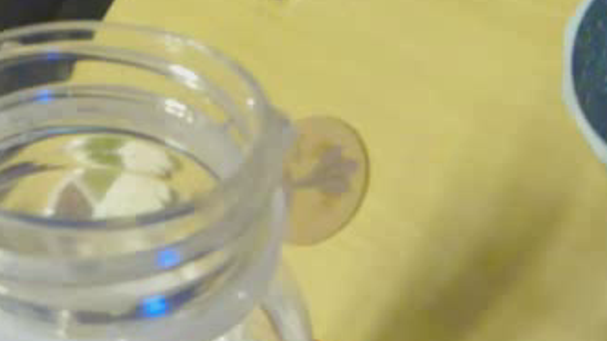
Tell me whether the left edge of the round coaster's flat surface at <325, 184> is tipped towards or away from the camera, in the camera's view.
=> Away.
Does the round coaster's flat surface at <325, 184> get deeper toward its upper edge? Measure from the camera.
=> Yep.
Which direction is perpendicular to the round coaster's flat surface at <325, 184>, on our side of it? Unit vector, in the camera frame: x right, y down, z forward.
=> [-0.60, -0.25, -0.76]
